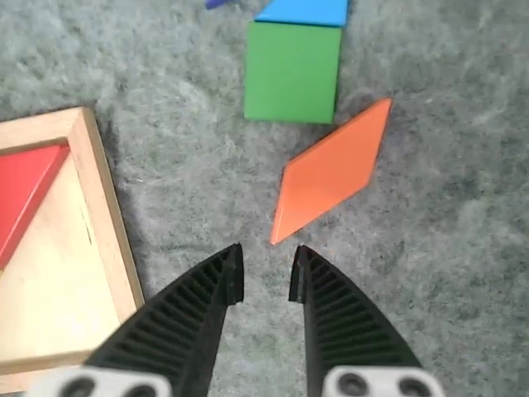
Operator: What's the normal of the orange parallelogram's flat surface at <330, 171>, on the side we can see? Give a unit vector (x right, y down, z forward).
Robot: (0.02, 0.28, -0.96)
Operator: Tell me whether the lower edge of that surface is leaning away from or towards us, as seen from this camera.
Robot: away
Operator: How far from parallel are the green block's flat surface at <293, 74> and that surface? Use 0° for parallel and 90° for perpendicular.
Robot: 4 degrees
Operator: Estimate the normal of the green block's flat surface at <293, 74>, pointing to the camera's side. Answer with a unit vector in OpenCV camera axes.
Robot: (-0.03, 0.22, -0.98)
